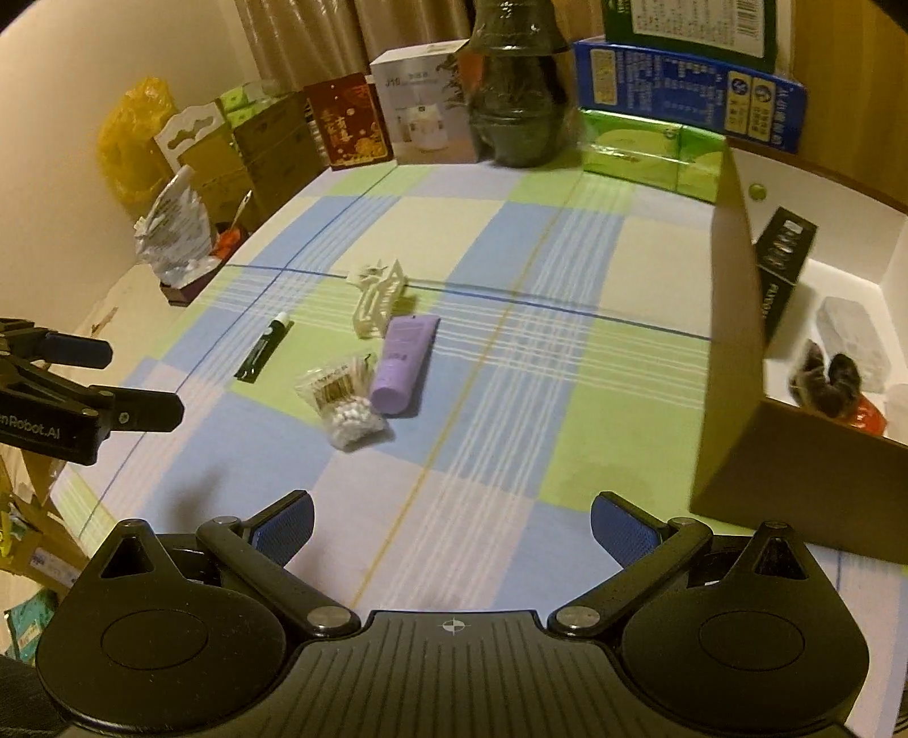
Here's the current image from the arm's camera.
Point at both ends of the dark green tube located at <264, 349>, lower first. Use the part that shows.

<242, 383> and <287, 315>

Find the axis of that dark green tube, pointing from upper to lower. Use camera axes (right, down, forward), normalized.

x=-0.35, y=0.79, z=-0.50

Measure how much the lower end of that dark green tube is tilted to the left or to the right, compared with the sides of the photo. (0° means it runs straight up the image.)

To the left by 33°.

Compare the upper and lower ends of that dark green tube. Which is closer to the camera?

The lower end.

